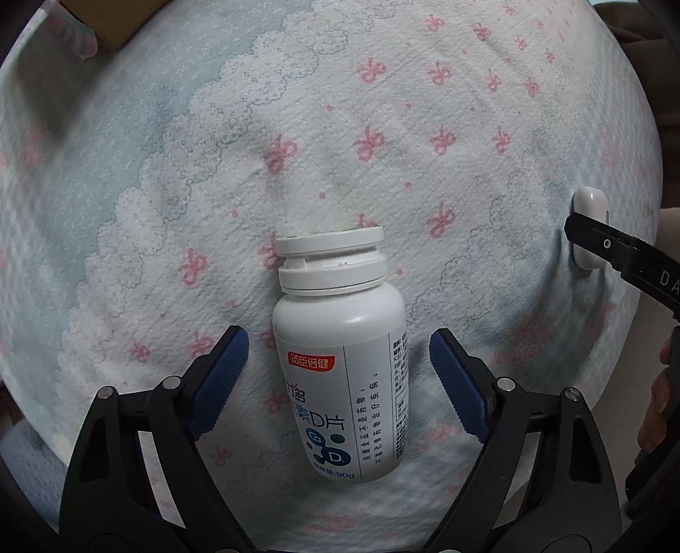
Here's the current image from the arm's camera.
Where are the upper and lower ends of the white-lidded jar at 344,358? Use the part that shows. 328,232 and 361,481
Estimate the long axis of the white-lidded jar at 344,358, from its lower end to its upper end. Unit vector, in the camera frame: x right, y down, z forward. (-0.12, -0.99, -0.11)
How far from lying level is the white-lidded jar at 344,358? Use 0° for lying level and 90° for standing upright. 6°
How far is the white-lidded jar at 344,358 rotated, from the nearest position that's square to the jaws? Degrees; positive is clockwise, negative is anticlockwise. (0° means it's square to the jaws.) -8
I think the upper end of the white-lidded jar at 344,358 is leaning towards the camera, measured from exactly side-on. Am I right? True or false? True
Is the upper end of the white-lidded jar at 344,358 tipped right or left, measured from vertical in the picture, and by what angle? Left by 8°
